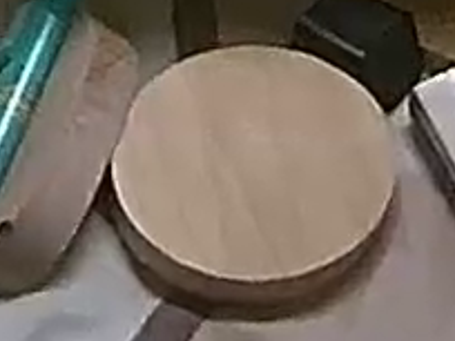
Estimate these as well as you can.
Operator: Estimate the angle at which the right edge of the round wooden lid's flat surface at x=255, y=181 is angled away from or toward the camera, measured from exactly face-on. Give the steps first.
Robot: Normal (right, down, forward): [0.07, -0.44, -0.90]
Result: away by 5 deg
